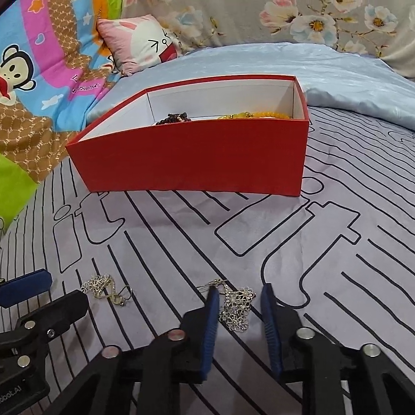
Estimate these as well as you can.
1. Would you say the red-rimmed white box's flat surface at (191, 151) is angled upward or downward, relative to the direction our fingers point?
Downward.
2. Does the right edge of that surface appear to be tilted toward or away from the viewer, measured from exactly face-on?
Toward the viewer.
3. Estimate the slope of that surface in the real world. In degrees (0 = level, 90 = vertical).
90°.
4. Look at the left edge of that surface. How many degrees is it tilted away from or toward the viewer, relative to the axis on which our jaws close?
9° away from the viewer.
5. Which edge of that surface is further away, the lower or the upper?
The lower edge.
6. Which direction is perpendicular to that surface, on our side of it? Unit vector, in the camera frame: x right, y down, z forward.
(-0.25, 0.72, -0.65)
